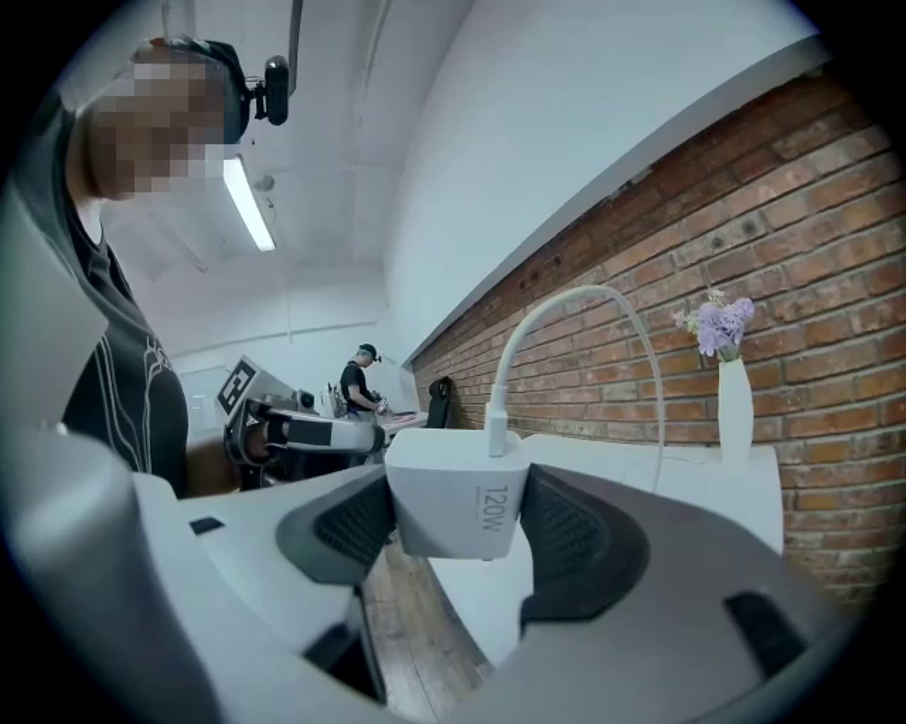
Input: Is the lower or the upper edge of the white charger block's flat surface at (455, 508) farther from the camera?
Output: lower
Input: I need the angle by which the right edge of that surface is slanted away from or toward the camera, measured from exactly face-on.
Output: 2 degrees toward
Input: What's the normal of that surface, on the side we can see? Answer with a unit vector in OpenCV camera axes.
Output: [-0.03, 0.21, -0.98]
